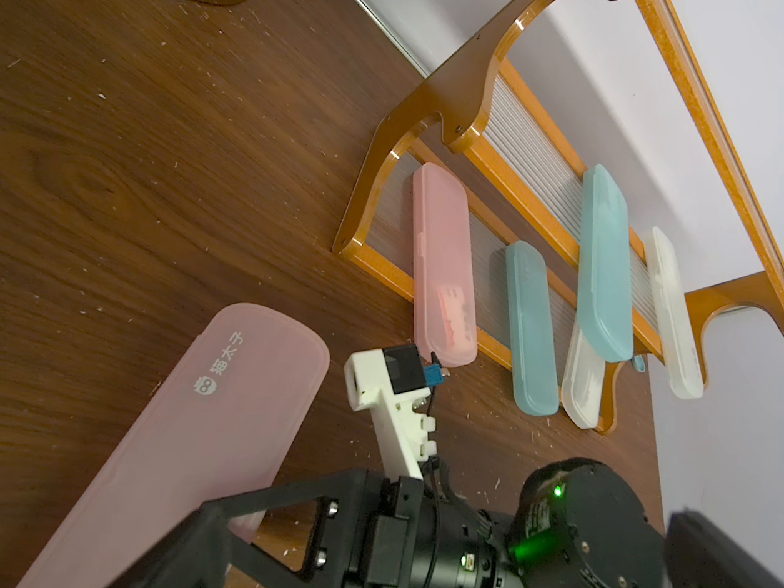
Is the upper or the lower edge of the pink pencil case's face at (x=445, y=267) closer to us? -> Lower.
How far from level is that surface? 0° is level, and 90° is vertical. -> 2°.
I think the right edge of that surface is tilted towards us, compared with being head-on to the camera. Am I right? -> Nope.
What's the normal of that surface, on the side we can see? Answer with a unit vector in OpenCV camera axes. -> x=0.61, y=-0.31, z=-0.73
